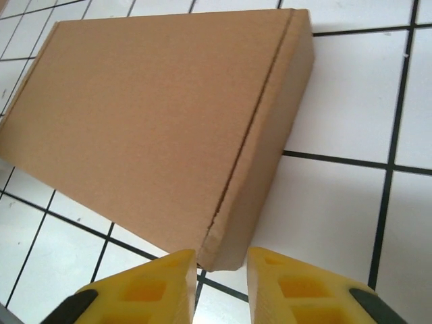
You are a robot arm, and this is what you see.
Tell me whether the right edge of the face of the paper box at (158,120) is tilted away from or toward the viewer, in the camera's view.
toward

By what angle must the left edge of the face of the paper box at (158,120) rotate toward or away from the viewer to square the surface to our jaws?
turn it toward the viewer by 24 deg

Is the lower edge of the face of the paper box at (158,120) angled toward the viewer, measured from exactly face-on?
yes

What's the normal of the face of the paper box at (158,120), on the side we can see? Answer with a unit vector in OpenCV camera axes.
x=-0.42, y=-0.31, z=-0.85

